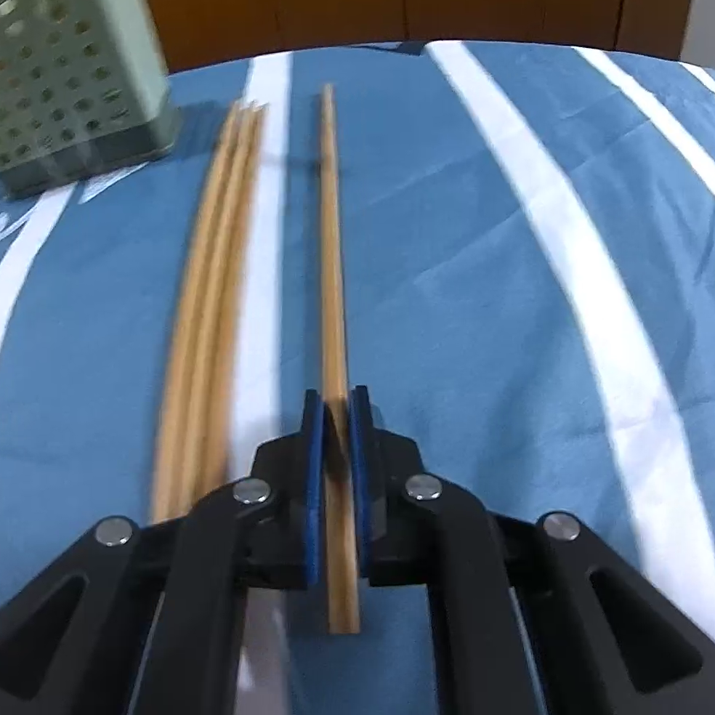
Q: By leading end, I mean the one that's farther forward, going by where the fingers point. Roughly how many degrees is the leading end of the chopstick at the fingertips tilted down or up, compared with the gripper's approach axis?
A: up by 37 degrees
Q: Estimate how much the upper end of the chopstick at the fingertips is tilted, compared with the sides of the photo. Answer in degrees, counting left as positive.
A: 2
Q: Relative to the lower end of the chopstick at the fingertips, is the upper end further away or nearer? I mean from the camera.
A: further away
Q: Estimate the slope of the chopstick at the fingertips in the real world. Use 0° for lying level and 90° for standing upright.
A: 0 degrees
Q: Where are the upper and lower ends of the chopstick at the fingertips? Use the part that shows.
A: 326,84 and 344,633
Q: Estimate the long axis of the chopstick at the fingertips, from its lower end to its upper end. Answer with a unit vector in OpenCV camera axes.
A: x=-0.06, y=-0.87, z=0.49
